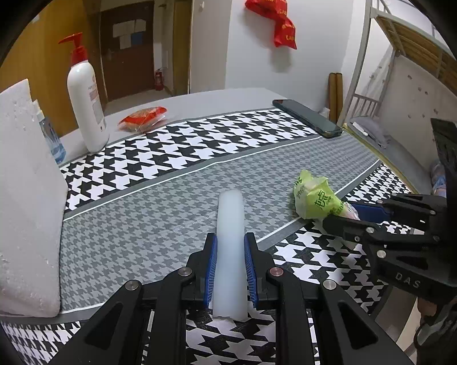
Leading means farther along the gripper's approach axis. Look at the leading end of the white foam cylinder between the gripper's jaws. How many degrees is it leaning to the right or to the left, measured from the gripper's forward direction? 0°
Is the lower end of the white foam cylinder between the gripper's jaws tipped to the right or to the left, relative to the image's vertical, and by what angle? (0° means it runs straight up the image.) 0°
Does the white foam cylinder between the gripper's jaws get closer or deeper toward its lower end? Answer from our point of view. closer
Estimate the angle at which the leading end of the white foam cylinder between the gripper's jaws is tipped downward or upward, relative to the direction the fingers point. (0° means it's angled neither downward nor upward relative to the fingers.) 31° upward
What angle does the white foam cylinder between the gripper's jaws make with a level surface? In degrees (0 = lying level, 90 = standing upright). 2°
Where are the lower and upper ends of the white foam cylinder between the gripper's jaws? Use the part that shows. (230,321) and (230,190)
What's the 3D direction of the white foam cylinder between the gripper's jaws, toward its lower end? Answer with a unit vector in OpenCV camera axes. (0.00, 0.68, -0.73)
